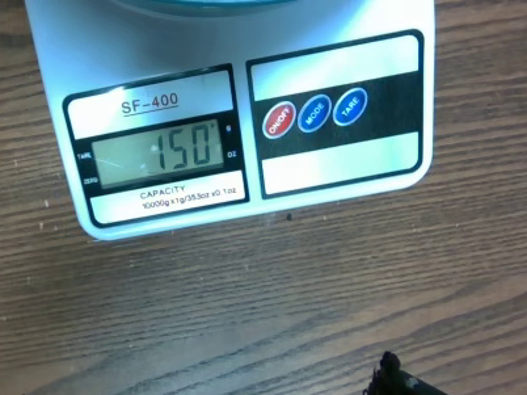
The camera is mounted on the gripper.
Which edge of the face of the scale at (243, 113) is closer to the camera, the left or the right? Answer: The left edge
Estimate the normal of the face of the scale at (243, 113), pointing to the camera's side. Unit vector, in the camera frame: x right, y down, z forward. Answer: (0.21, 0.23, -0.95)
